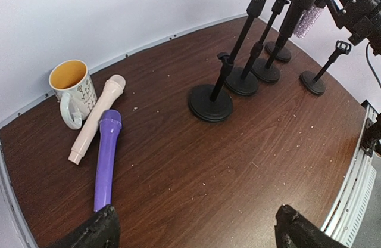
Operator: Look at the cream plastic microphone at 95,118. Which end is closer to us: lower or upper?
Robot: Lower
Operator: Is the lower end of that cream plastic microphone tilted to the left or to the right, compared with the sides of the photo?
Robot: Left
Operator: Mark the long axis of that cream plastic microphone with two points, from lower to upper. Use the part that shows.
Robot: 73,162 and 121,75
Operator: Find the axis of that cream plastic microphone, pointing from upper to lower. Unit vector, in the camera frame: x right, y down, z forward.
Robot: (-0.28, 0.83, -0.48)
